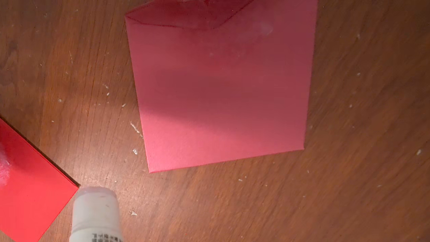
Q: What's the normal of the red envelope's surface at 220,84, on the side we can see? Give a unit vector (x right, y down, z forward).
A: [0.19, 0.13, -0.97]
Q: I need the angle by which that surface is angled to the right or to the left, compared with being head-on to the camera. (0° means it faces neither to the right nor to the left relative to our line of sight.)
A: 11° to the right
